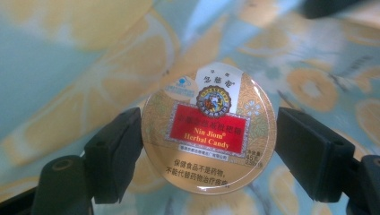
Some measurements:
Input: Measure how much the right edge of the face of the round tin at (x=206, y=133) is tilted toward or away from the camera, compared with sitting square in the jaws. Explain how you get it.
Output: Normal (right, down, forward): [-0.01, -0.24, -0.97]
Line between the fingertips: [1.00, 0.00, 0.00]
Result: toward the camera by 1°
